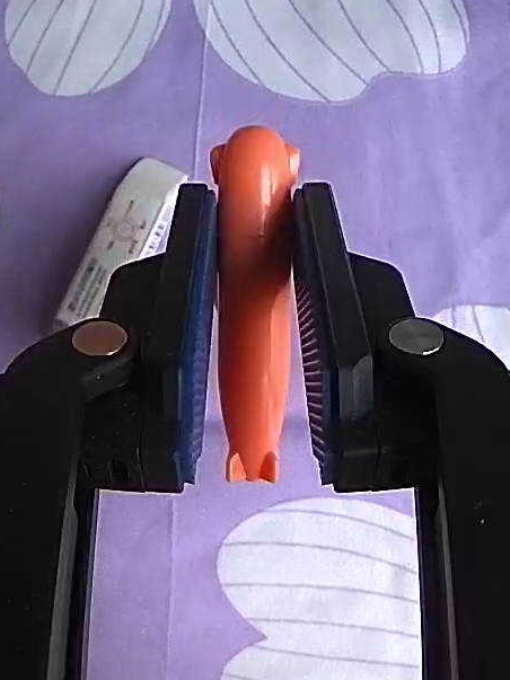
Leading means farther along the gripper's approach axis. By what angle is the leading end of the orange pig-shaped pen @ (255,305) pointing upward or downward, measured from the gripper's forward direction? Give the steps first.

Ends: upper (251,126); lower (258,482)
Axis, lower to upper (right, down, forward): x=-0.02, y=-0.95, z=-0.31
Fingers: x=-0.01, y=-0.65, z=0.76
Result: Up by 67 degrees

